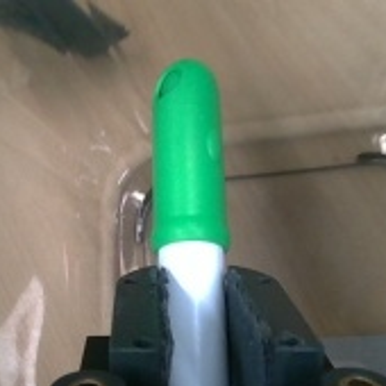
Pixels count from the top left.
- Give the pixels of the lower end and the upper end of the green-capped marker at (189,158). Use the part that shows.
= (189,250) and (189,59)
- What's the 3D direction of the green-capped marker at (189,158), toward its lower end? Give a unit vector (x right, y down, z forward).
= [0.00, 0.92, -0.39]
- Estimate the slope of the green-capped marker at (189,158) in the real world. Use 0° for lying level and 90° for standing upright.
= 9 deg
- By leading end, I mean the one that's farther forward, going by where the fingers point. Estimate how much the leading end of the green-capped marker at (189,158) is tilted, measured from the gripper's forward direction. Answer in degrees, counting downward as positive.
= -58
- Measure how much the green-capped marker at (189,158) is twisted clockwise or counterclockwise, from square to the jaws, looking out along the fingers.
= CW by 1 deg
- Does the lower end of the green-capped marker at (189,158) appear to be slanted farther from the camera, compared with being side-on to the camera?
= no
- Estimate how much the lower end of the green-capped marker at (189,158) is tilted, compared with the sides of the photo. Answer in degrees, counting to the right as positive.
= 0
